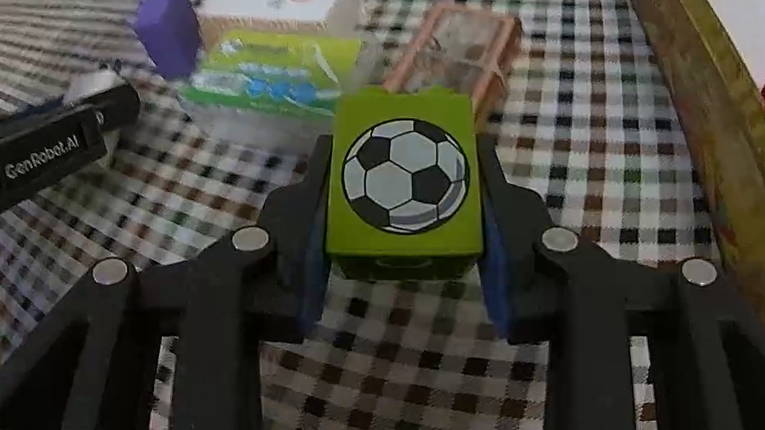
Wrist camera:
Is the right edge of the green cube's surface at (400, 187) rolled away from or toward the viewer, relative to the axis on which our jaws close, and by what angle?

0 deg.

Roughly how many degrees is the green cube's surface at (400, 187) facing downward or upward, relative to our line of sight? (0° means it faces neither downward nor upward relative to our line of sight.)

Upward by 18 deg.

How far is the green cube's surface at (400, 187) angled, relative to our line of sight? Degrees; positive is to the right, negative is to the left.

0

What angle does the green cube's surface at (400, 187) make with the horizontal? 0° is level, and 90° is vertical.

15 deg.

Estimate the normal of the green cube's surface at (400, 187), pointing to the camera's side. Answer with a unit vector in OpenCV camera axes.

[-0.03, -0.26, -0.96]

